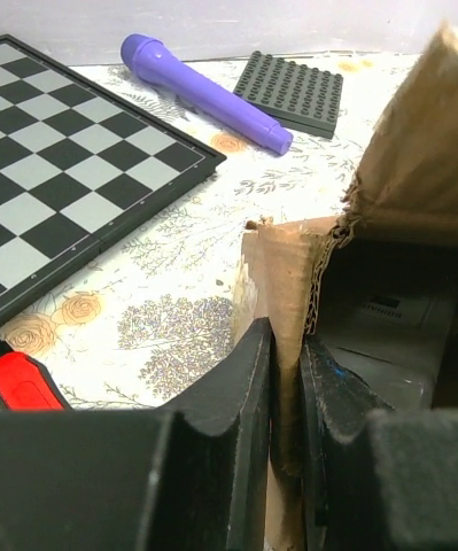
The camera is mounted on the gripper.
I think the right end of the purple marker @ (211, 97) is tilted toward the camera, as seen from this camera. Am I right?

yes

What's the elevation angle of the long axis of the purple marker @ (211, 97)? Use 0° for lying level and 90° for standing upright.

4°

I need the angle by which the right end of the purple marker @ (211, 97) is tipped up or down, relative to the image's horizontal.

down by 32°

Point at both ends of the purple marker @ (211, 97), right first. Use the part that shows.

(289, 146) and (123, 43)

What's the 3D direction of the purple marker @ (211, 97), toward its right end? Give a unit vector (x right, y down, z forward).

(0.78, 0.56, -0.28)

